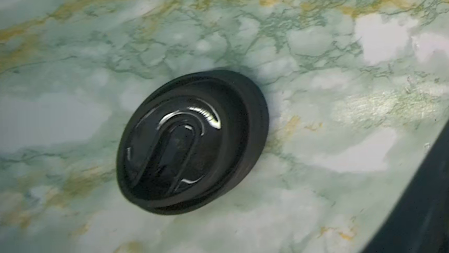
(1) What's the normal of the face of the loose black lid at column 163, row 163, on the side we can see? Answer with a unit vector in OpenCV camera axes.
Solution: x=-0.47, y=0.22, z=-0.85
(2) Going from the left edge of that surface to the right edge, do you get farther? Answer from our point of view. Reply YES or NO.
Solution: NO
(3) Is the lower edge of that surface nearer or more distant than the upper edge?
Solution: more distant
